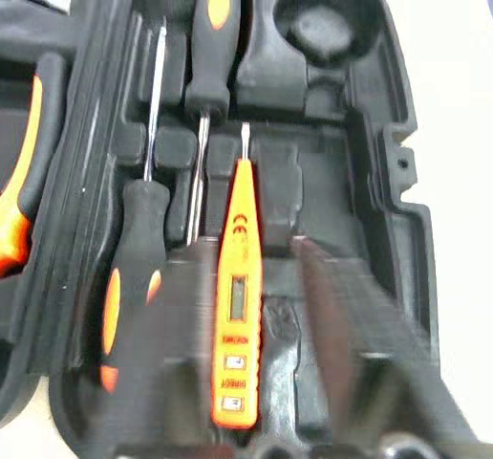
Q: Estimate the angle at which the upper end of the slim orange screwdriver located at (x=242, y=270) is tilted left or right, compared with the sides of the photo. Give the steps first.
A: Ends: upper (x=246, y=123); lower (x=237, y=428)
Result: Right by 2°.
